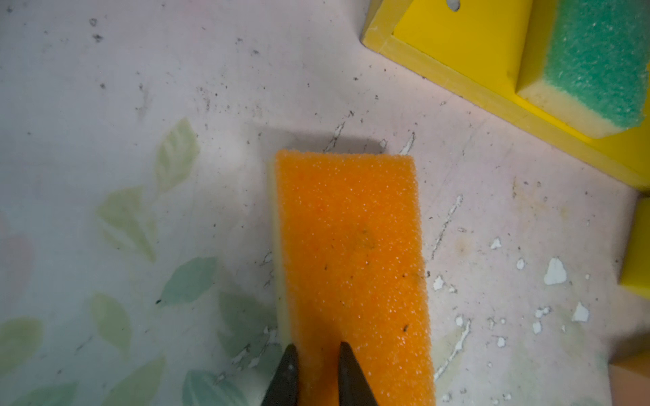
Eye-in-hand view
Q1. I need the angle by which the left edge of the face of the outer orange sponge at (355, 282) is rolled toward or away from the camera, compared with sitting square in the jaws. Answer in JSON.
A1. {"direction": "toward", "degrees": 12}

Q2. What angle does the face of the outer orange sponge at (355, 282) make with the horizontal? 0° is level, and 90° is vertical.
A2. 5 deg.

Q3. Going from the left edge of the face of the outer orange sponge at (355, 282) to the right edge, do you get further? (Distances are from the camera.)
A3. Yes.

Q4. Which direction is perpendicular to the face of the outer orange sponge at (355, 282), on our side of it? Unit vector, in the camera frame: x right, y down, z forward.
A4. (0.25, -0.20, -0.95)

